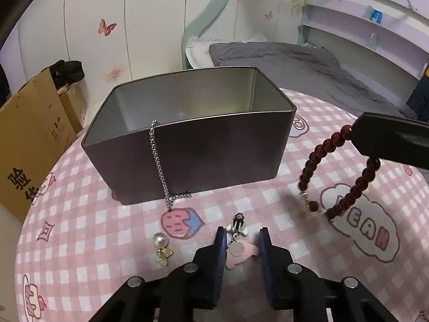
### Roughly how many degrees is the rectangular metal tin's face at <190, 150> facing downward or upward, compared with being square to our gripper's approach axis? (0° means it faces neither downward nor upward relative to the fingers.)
downward by 39°

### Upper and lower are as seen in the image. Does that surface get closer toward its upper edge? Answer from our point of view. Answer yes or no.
yes

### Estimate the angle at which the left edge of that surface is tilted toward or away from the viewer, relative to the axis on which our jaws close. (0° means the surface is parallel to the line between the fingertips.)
toward the viewer by 15°

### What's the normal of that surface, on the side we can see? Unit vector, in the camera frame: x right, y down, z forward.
(0.17, 0.70, -0.69)

